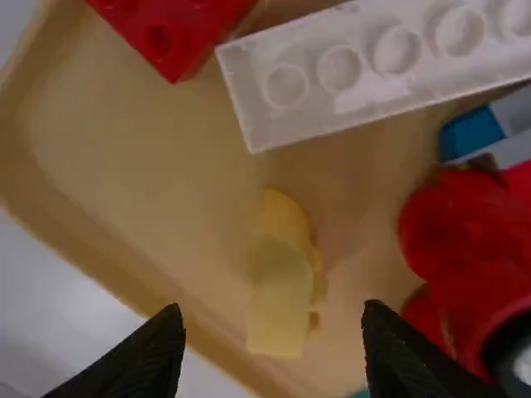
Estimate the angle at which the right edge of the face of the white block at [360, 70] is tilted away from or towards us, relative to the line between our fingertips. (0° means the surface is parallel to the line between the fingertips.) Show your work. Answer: Normal (right, down, forward): x=-0.08, y=0.39, z=-0.92
Line between the fingertips: x=1.00, y=-0.01, z=-0.03
Result: 3° towards us
